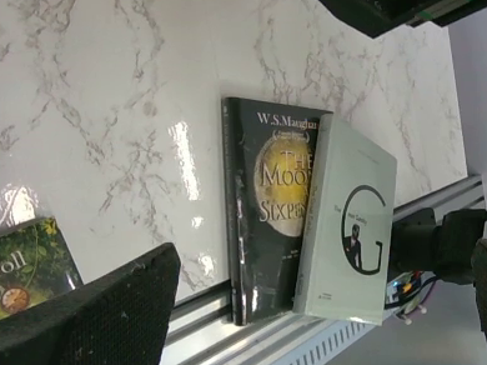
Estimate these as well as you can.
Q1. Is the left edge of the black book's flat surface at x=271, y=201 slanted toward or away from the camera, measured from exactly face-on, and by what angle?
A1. 41° toward the camera

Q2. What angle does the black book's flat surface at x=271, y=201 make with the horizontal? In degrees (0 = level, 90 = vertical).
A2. 2°

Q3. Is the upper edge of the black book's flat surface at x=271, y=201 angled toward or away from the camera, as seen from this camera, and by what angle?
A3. 2° away from the camera

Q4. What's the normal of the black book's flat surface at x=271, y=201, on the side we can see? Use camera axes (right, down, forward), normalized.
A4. [0.61, -0.06, -0.79]

